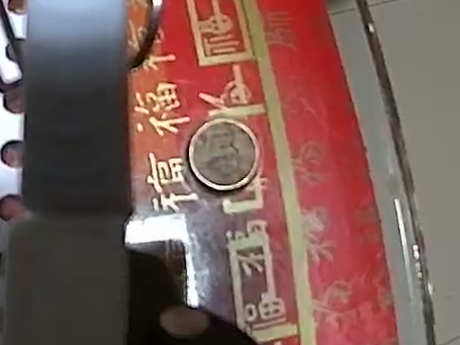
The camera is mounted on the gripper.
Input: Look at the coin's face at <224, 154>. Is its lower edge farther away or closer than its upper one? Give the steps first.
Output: Normal (right, down, forward): x=0.20, y=-0.21, z=-0.96
Result: closer
